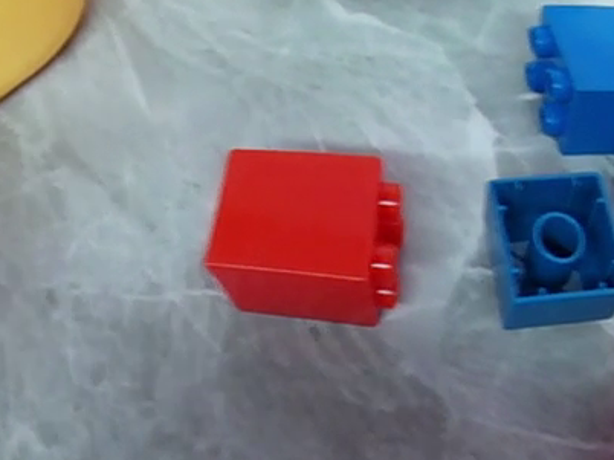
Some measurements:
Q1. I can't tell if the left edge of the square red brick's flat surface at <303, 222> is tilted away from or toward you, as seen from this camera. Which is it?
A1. Away from me

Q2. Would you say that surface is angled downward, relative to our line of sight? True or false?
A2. False

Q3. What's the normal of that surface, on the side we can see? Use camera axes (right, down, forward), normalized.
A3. x=-0.16, y=-0.42, z=-0.89

